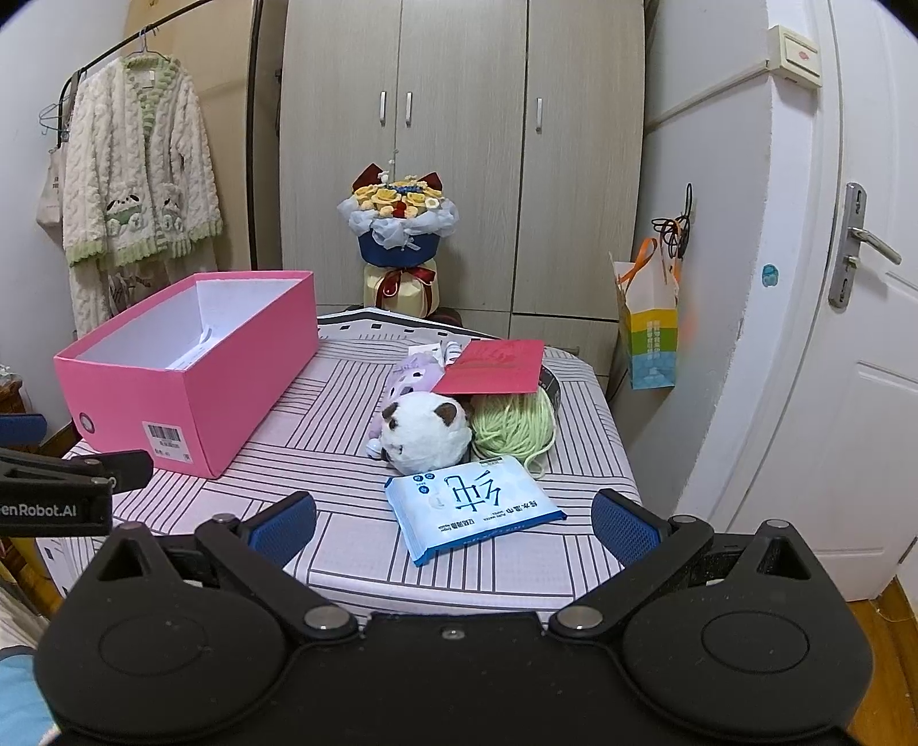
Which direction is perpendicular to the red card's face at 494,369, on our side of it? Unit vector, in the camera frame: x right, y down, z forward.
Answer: (-0.10, -0.95, -0.31)
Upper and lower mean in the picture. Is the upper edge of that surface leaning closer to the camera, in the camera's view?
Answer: No
